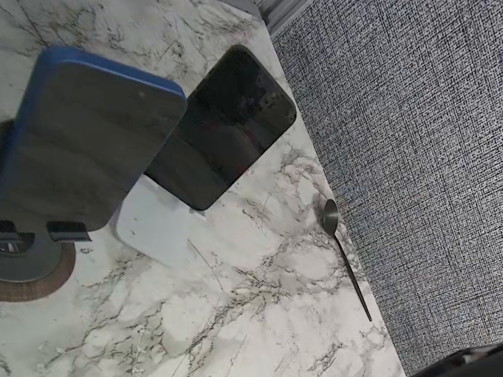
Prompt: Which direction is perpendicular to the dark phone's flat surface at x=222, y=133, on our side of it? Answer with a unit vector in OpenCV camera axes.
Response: (0.02, 0.54, -0.84)

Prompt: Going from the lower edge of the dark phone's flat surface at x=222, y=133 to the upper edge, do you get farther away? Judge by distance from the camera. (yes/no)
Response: No.

